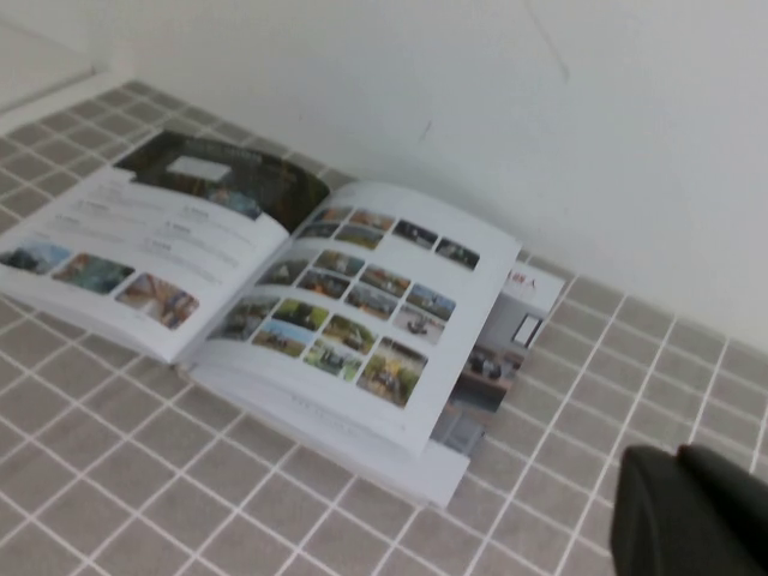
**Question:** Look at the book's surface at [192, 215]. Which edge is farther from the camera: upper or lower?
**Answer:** the upper edge

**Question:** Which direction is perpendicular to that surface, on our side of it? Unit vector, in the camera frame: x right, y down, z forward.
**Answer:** (0.05, -0.75, -0.65)

